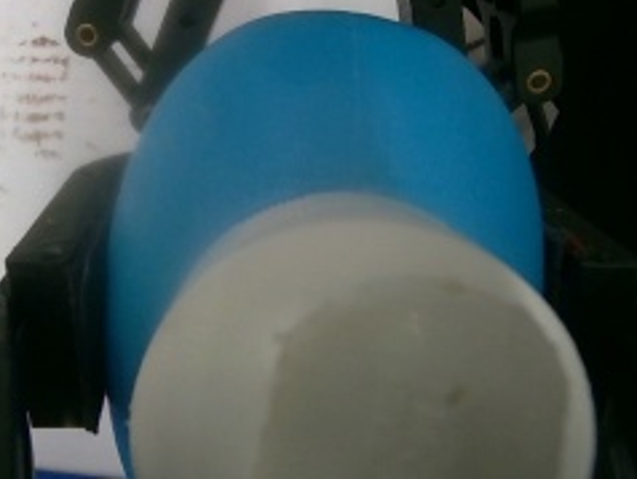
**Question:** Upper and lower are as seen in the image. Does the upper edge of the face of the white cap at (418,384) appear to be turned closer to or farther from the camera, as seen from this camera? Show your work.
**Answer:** Normal (right, down, forward): x=0.20, y=0.16, z=-0.97
Result: Closer to the camera

